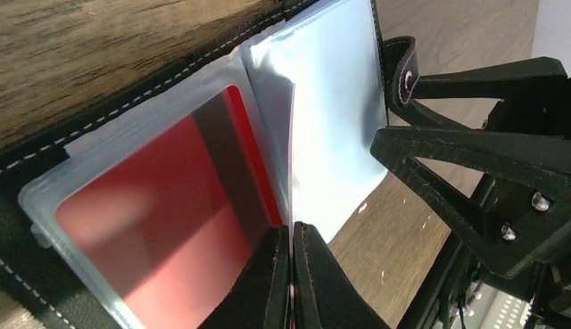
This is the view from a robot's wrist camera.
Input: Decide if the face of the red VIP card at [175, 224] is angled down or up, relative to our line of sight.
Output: Down.
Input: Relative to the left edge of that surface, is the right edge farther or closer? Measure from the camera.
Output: Farther.
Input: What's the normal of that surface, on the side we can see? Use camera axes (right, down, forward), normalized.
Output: x=0.76, y=0.26, z=-0.59
